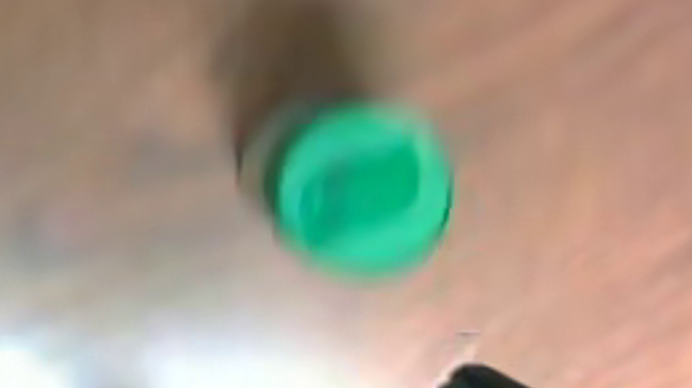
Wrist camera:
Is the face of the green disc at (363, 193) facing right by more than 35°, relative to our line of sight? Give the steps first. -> Normal (right, down, forward): x=0.28, y=0.09, z=-0.96
Result: nope
